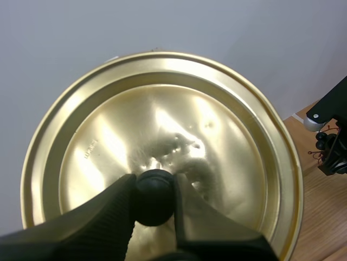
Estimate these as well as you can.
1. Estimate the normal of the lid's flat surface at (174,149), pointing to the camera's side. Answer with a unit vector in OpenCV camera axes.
x=-0.07, y=-0.09, z=-0.99
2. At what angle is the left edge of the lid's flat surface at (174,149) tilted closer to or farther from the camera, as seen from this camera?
4° farther
